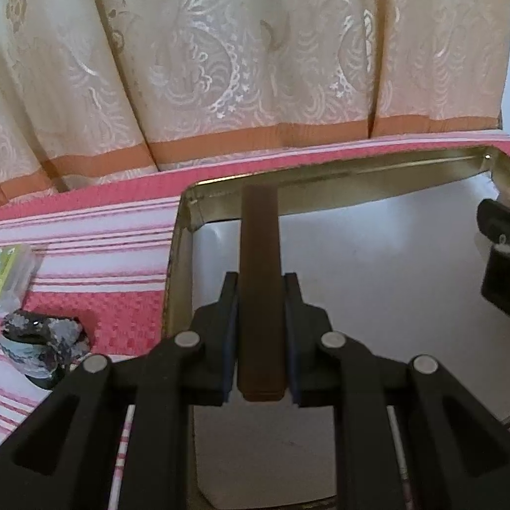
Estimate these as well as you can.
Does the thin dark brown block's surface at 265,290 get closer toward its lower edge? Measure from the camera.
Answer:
Yep.
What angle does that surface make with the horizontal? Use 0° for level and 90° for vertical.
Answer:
13°.
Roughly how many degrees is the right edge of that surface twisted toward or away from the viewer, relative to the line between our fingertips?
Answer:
1° away from the viewer.
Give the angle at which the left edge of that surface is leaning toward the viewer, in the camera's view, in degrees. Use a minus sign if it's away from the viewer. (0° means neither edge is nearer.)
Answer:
3
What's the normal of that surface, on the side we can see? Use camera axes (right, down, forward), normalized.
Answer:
[0.01, -0.55, -0.83]
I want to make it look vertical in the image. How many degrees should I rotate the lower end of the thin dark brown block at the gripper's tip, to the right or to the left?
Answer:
Turn it 1° to the left.
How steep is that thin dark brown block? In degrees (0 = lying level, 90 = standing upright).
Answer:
9°.
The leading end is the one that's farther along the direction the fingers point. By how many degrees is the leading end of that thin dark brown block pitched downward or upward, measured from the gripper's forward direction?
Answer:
32° upward.
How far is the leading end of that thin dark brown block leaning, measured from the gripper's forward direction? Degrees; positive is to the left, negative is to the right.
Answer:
0
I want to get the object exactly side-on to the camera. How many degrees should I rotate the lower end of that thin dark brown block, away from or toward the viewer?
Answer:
Turn it 30° away from the viewer.
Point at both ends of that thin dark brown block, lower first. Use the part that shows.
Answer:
261,401 and 259,185
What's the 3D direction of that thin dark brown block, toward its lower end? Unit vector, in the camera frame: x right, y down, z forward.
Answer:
[0.00, 0.83, -0.55]
